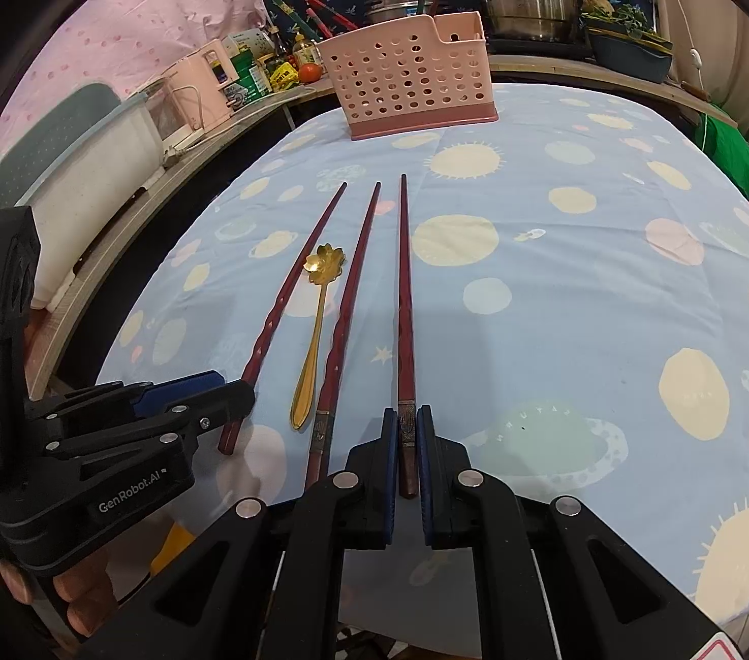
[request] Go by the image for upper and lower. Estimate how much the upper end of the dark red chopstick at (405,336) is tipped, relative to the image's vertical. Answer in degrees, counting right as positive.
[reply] -1
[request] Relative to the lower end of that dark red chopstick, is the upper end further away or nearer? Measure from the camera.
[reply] Further away
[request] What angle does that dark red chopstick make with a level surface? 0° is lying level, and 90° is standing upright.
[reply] 1 degree
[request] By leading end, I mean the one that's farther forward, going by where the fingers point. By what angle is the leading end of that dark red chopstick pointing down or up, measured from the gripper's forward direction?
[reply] 41 degrees up
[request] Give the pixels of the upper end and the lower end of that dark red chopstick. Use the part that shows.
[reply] (403,174) and (408,498)
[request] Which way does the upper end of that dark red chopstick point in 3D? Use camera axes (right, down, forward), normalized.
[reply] (0.04, -0.81, 0.59)
